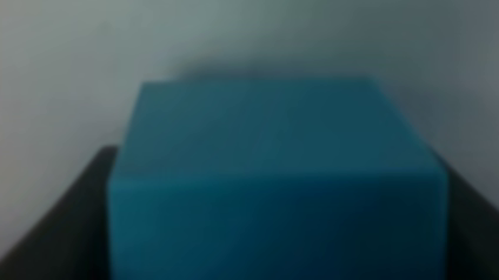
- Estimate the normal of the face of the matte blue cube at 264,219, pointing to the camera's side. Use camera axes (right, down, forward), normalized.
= (0.09, 0.33, -0.94)
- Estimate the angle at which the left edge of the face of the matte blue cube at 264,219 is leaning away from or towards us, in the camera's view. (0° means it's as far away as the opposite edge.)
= 7° towards us
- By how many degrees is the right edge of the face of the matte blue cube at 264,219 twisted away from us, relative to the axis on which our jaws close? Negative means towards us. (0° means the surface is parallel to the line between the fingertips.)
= 2
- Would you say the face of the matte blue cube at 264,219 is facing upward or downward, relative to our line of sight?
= Downward
